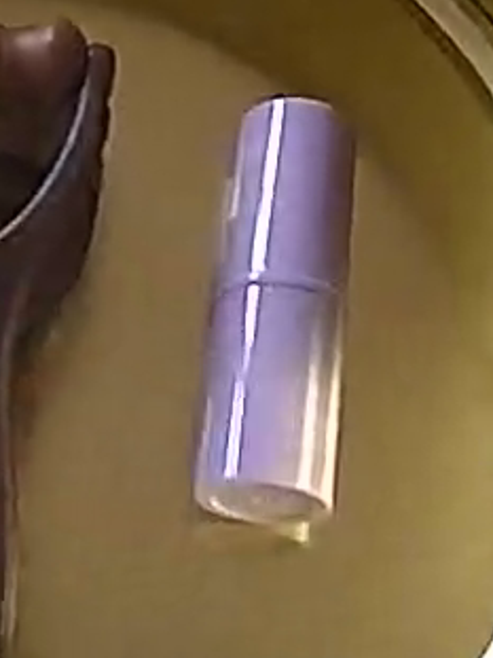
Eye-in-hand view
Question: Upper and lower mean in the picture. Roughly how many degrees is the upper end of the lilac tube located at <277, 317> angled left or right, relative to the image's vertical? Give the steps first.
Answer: Ends: upper <302, 98>; lower <254, 535>
Result: right by 6°

